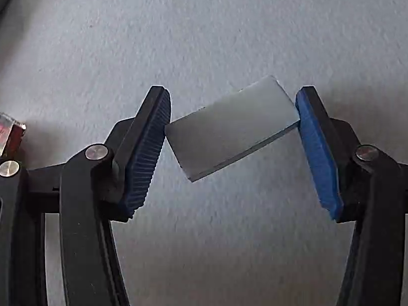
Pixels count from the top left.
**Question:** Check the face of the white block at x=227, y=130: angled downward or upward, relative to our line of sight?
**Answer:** Upward.

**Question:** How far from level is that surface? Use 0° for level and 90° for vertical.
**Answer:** 11°.

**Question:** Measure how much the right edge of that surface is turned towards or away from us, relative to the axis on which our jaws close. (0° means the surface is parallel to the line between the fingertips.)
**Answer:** 0°.

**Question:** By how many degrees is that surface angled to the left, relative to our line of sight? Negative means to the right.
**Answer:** 1

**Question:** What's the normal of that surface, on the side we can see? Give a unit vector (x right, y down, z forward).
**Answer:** (-0.08, -0.31, -0.95)

